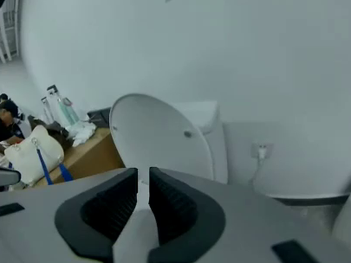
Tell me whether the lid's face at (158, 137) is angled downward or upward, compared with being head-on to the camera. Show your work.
Normal (right, down, forward): [-0.46, 0.52, -0.72]
Result: Downward.
